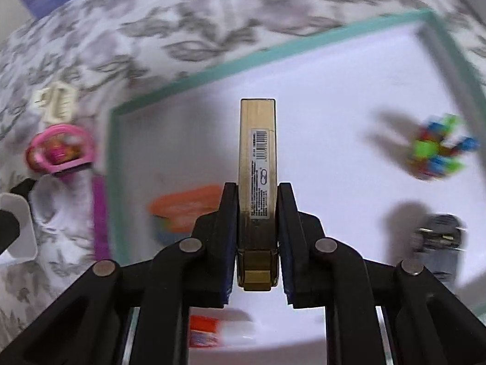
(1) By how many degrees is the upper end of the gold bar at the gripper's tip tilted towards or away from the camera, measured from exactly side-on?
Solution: 8 degrees away from the camera
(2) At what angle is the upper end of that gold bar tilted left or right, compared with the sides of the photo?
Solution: 1 degree right
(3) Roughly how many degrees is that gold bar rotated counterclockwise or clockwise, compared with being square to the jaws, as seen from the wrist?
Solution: 1 degree clockwise
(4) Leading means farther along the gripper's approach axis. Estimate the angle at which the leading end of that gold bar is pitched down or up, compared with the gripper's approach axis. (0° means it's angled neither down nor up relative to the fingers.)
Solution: 52 degrees up
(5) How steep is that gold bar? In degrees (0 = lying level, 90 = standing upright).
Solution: 1 degree
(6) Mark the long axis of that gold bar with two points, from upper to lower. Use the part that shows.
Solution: column 259, row 99 and column 257, row 290
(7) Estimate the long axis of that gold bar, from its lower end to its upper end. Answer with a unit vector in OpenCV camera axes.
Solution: [0.02, -0.98, 0.18]
